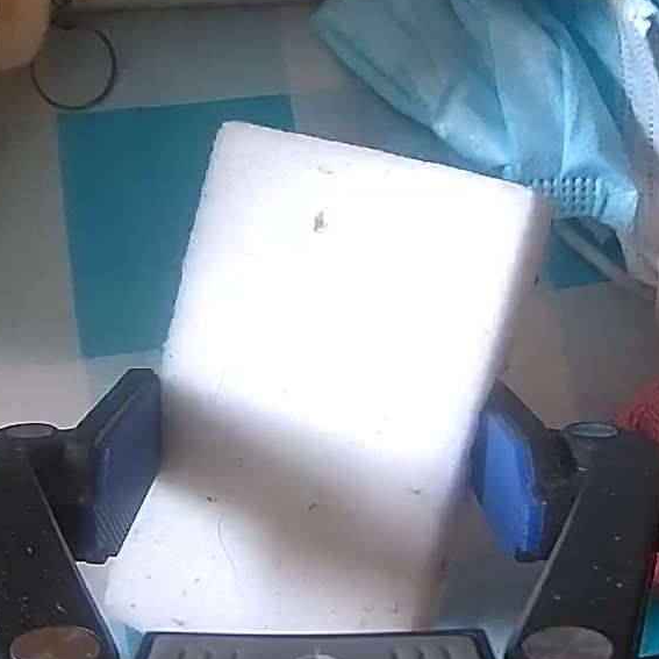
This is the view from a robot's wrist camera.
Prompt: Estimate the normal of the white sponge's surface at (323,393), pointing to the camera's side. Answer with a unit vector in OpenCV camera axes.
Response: x=-0.32, y=0.02, z=-0.95

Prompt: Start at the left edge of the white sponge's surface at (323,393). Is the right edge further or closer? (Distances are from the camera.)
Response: Closer

